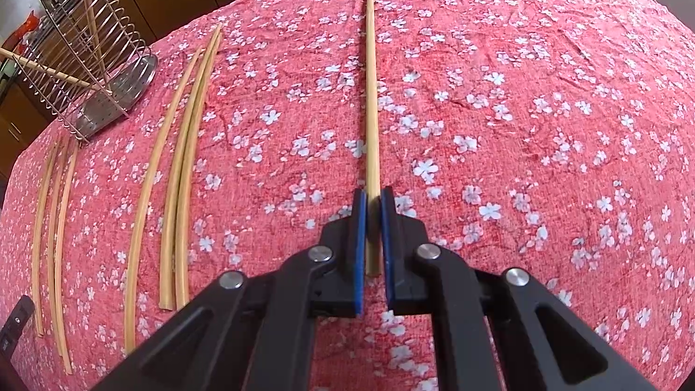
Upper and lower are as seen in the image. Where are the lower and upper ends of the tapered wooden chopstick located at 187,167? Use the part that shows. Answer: 183,309 and 220,27
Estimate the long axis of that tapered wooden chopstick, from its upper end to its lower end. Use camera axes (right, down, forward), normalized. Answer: (0.19, 0.88, -0.42)
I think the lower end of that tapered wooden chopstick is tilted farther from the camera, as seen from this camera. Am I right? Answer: no
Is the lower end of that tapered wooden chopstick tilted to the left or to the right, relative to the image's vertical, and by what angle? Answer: 7 deg left
